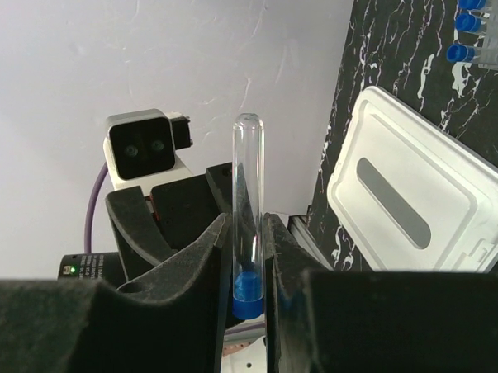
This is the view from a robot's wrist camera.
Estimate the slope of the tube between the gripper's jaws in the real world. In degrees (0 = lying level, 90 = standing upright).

1°.

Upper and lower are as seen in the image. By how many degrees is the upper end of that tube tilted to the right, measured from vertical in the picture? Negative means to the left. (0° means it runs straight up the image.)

2

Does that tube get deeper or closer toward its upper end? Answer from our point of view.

Closer.

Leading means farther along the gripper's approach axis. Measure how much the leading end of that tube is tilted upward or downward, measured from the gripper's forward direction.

Up by 51°.

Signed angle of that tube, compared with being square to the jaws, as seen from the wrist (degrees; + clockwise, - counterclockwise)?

3

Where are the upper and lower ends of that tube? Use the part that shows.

(251, 114) and (244, 318)

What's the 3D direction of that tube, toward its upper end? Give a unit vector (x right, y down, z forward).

(0.03, -0.98, -0.21)

